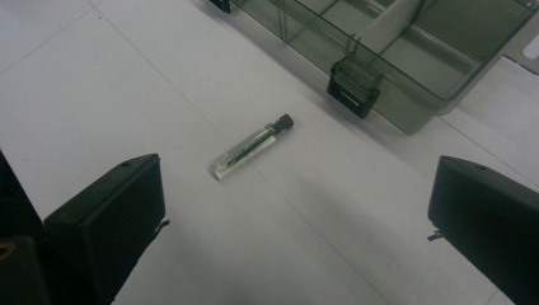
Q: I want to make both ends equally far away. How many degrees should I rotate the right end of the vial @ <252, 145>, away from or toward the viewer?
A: Turn it 1 degree toward the viewer
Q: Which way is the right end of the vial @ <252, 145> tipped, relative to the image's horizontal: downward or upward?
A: Up
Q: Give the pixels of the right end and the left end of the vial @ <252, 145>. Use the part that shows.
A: <291, 118> and <212, 173>
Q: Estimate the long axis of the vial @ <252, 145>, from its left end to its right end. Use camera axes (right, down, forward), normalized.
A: [0.82, -0.57, 0.05]
